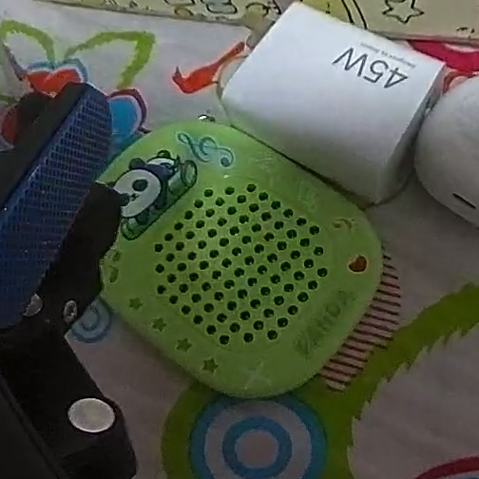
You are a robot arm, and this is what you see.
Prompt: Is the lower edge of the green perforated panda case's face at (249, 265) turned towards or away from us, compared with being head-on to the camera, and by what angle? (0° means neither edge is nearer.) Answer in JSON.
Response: {"direction": "towards", "degrees": 14}

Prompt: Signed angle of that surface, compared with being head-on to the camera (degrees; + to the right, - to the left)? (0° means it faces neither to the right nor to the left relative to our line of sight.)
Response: -10

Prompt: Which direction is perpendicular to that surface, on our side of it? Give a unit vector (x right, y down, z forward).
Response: [-0.17, -0.29, -0.94]

